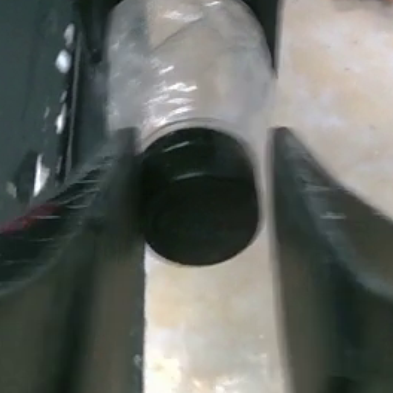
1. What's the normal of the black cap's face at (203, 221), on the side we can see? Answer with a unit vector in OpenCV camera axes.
x=0.11, y=0.62, z=-0.77
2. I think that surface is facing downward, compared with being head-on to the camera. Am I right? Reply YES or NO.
YES
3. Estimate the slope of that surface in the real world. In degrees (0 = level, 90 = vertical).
59 degrees
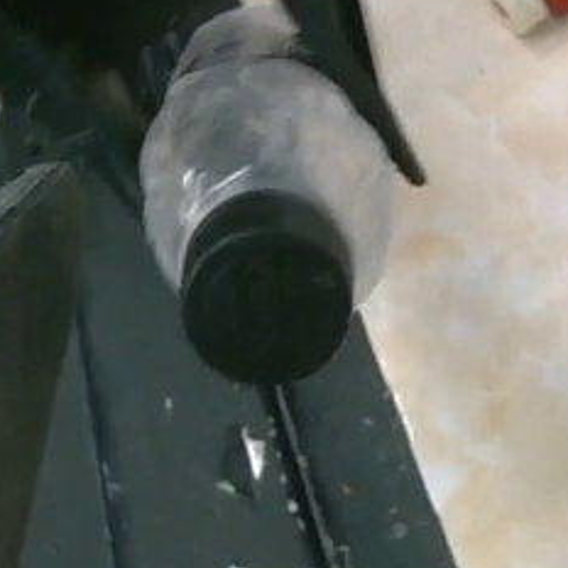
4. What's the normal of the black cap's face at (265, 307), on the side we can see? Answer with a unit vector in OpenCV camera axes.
x=0.01, y=0.33, z=-0.94
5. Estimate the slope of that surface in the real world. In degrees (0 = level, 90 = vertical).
52 degrees
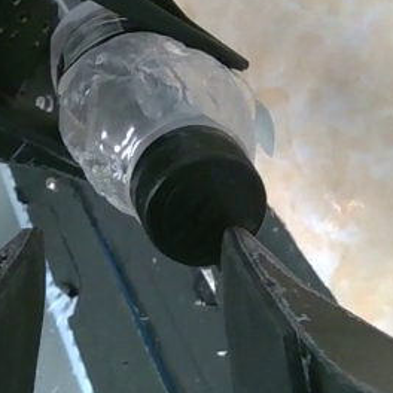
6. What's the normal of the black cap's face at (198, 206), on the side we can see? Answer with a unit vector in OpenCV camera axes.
x=0.22, y=0.37, z=-0.90
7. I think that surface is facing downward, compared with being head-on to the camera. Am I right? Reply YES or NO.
YES
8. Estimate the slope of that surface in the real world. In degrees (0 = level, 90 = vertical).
64 degrees
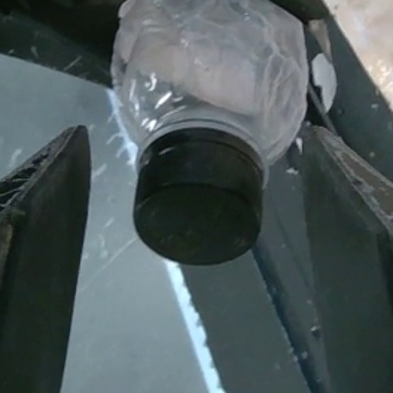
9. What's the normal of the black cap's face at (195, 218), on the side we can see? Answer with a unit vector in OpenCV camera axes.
x=-0.09, y=0.69, z=-0.71
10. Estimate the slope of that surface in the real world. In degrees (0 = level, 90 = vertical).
58 degrees
